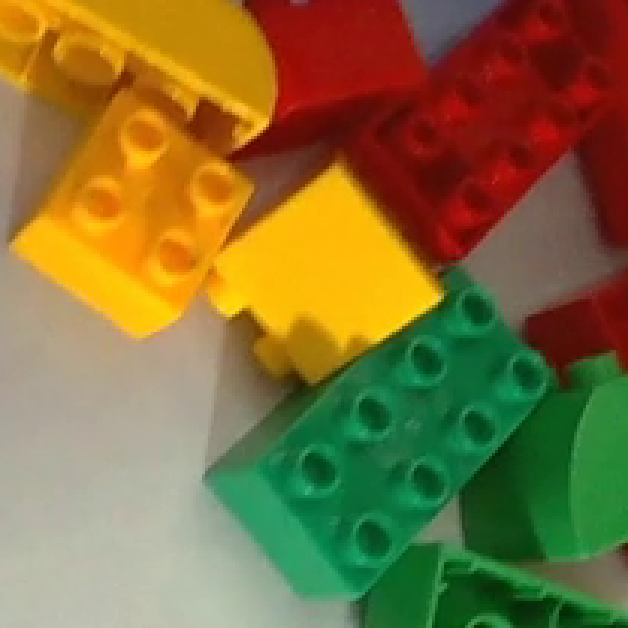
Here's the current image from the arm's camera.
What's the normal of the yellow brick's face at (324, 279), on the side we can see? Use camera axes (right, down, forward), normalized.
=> [-0.04, 0.24, -0.97]
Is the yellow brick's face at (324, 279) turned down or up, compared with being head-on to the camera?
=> Down
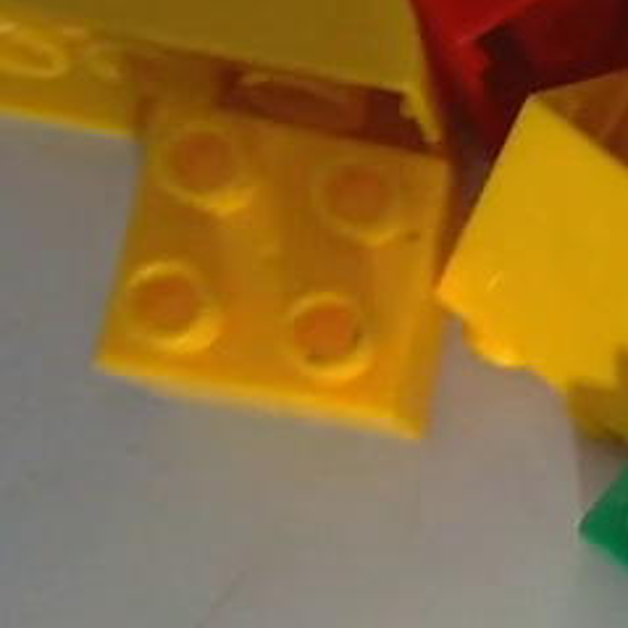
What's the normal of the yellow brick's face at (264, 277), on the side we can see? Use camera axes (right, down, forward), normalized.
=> [-0.26, -0.18, -0.95]
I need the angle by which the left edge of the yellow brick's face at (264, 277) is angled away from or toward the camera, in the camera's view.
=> Away by 18 deg
